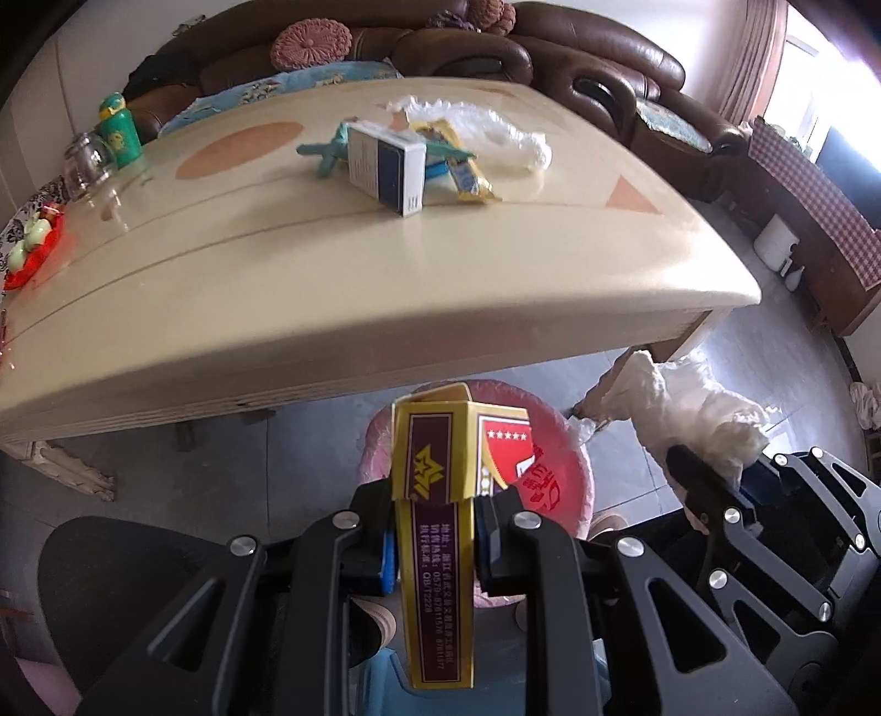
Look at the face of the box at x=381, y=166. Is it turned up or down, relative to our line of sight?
down

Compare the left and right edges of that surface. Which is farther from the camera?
the left edge

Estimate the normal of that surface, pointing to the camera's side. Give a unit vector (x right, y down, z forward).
(-0.74, 0.51, -0.44)

